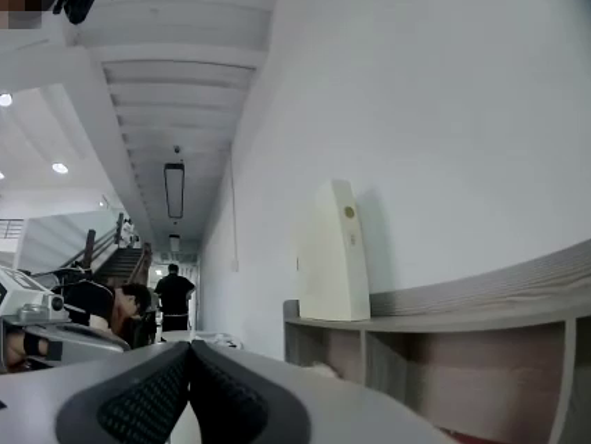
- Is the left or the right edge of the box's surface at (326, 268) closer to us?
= the right edge
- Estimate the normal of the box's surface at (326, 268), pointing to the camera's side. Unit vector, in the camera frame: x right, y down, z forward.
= (-0.90, -0.04, -0.43)
